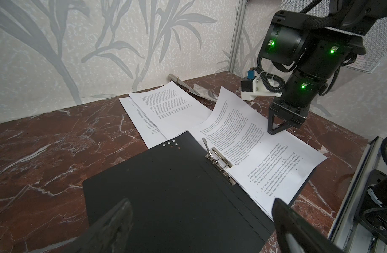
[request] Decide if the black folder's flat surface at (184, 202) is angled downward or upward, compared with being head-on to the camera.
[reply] Upward.
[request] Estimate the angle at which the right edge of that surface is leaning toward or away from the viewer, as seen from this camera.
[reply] 0°.
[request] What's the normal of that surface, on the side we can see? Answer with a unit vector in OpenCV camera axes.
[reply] [0.04, -0.77, -0.64]
